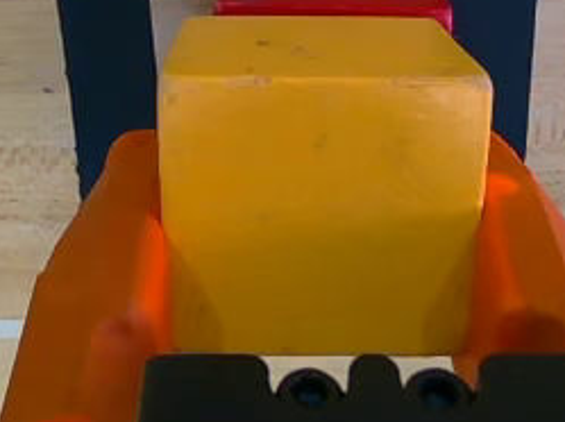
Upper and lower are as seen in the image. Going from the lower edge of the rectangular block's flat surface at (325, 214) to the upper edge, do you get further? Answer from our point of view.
No
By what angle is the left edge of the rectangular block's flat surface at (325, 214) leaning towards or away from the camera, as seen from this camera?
Towards by 6°
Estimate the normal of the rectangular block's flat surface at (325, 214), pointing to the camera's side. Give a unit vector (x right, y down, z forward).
(0.05, 0.43, -0.90)
